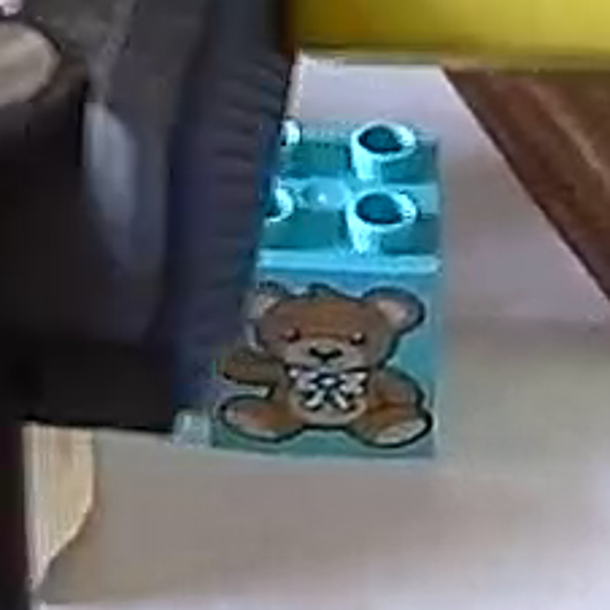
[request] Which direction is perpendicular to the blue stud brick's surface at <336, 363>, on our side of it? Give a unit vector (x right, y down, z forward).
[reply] x=-0.06, y=0.67, z=-0.74
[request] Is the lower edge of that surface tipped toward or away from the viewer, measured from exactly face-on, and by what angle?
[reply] 44 deg away
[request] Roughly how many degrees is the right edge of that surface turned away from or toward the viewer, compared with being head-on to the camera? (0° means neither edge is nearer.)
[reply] 3 deg toward
